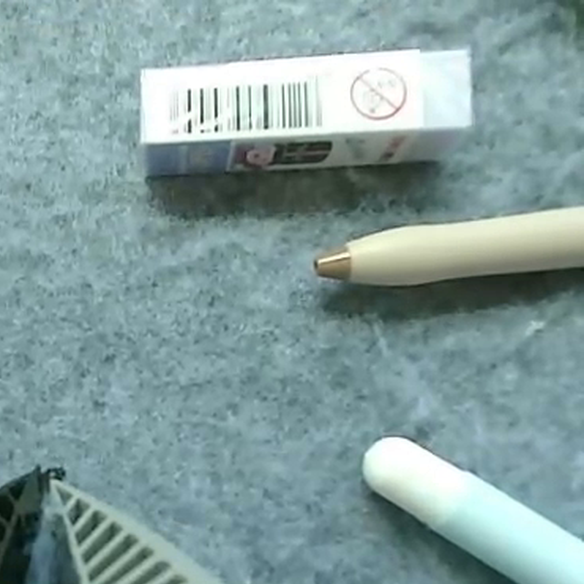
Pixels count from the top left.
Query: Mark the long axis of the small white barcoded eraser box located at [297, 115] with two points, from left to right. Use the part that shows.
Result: [140, 123] and [474, 108]
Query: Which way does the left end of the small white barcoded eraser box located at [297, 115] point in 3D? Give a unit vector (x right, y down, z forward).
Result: (-0.99, 0.00, -0.17)
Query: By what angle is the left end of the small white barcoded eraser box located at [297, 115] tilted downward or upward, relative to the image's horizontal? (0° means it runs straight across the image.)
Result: down by 3°
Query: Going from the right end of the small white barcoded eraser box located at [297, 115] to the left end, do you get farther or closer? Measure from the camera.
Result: closer
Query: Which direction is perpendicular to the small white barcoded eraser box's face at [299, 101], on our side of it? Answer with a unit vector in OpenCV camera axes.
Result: (0.14, -0.21, -0.97)
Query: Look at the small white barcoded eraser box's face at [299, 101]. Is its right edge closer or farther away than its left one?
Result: farther away
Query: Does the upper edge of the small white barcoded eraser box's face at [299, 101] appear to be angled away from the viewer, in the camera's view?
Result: yes
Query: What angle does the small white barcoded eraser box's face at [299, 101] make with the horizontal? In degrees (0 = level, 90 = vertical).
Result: 3°
